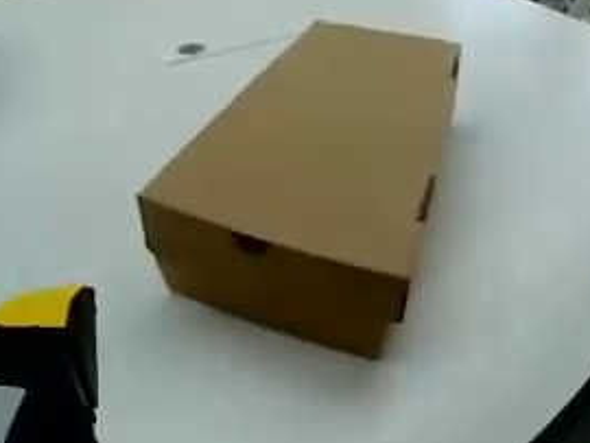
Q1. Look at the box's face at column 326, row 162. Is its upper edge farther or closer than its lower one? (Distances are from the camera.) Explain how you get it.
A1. Normal (right, down, forward): (-0.02, -0.70, -0.71)
Result: Farther

